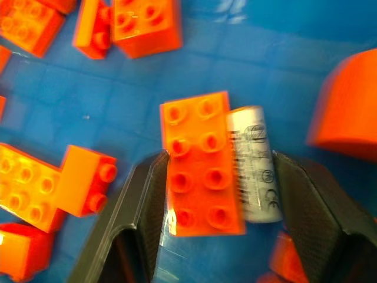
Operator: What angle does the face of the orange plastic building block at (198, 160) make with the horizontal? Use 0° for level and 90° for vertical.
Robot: 1°
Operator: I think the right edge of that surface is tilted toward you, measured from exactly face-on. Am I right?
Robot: yep
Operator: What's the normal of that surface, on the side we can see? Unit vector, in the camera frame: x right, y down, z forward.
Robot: x=-0.25, y=-0.18, z=-0.95
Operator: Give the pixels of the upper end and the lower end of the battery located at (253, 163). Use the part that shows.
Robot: (243, 107) and (264, 222)
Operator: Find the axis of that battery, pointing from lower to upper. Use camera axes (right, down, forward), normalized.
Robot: x=-0.13, y=-0.97, z=0.19
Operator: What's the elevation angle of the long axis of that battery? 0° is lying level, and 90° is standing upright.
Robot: 1°
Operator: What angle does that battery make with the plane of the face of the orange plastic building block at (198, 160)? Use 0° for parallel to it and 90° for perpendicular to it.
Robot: 1°
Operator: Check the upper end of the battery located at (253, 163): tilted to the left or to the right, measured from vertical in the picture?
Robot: to the left
